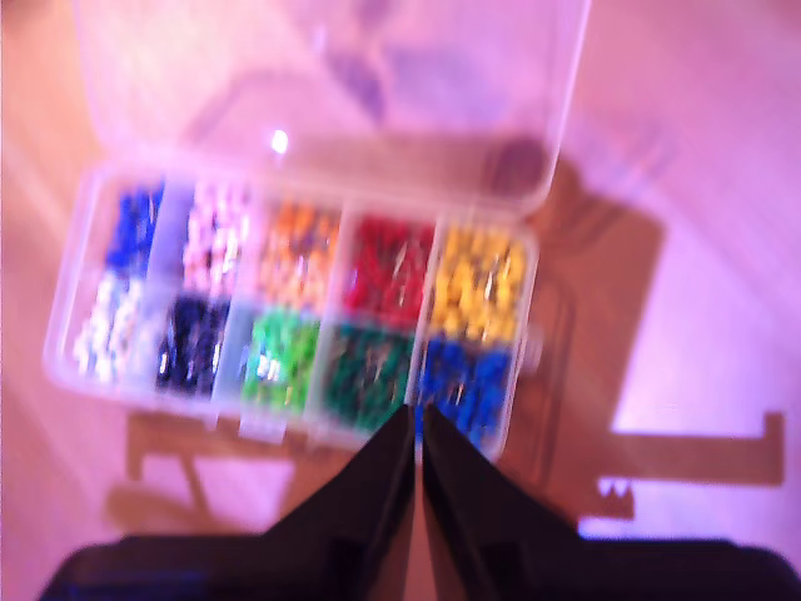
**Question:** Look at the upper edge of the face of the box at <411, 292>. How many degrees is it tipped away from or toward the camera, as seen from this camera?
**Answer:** 13° away from the camera

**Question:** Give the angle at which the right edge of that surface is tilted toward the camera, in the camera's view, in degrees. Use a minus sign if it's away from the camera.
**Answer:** 6

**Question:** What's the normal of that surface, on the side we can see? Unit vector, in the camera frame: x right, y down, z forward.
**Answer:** (-0.12, -0.21, -0.97)

